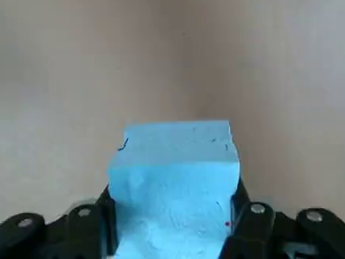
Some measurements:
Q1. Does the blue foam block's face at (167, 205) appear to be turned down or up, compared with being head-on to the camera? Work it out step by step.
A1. Normal (right, down, forward): (-0.10, 0.28, -0.96)
Result: down

